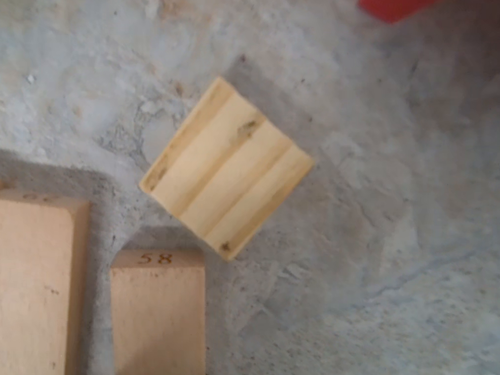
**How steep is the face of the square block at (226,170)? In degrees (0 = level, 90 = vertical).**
0°.

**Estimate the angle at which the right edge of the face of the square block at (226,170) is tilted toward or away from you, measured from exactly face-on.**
7° away.

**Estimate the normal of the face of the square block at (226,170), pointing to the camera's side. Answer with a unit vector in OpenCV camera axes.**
(0.19, 0.15, -0.97)

